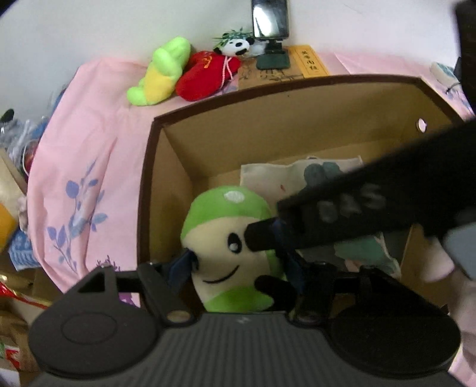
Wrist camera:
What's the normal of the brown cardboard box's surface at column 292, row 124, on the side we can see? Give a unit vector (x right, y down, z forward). (0.17, 0.79, -0.59)
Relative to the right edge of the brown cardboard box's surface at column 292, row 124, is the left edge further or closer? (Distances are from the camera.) closer
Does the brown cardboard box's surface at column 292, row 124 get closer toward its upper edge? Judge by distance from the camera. yes
